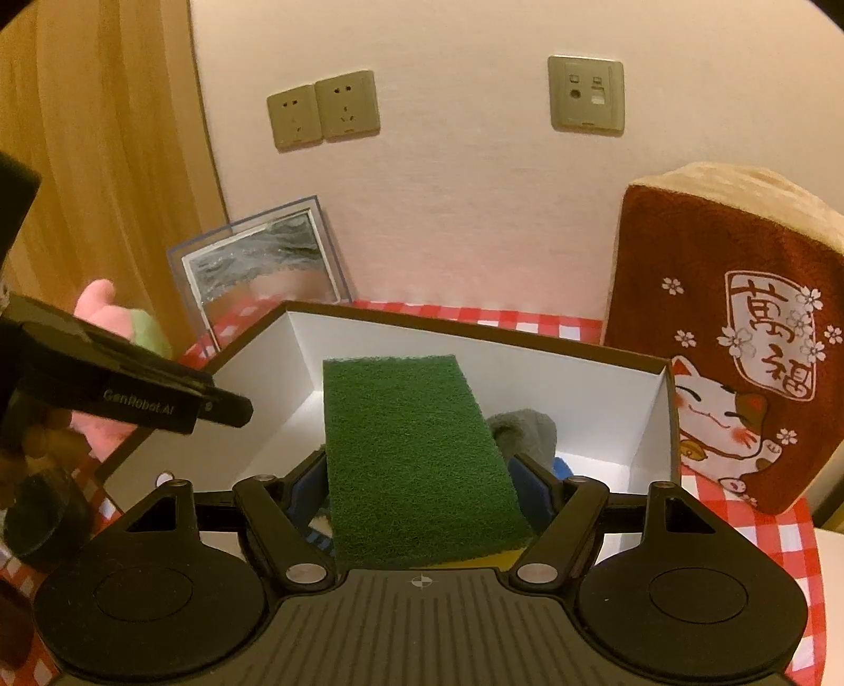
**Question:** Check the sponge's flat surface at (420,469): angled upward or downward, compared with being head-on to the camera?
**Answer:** Up.

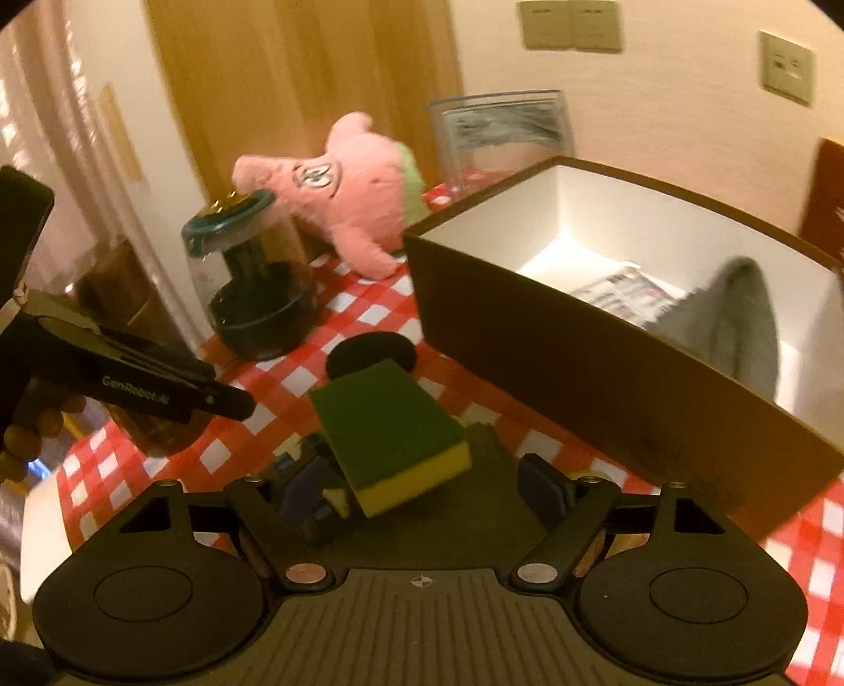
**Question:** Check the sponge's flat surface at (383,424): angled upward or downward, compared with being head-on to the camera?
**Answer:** Up.

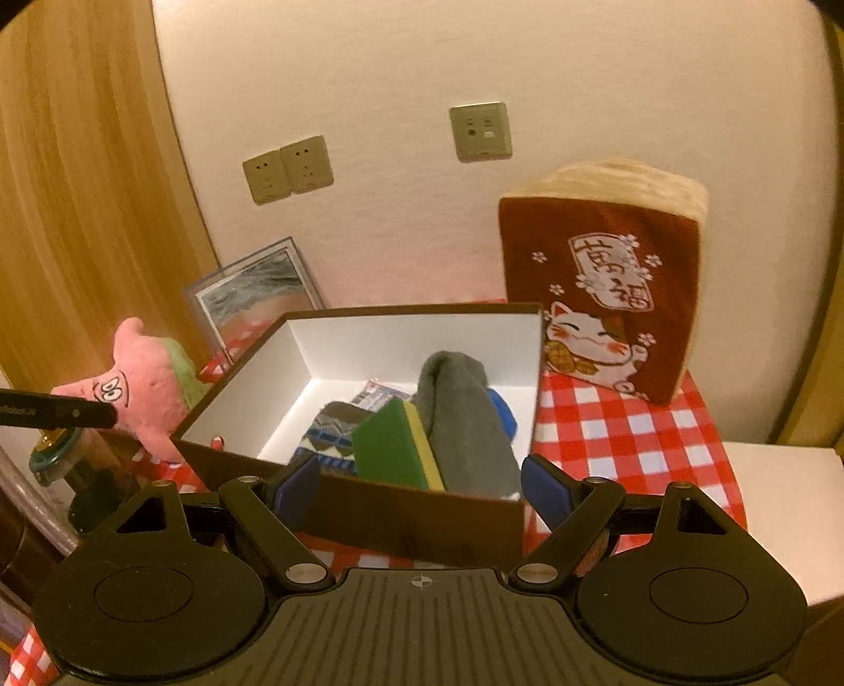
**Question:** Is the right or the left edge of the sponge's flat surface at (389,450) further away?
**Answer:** Left.

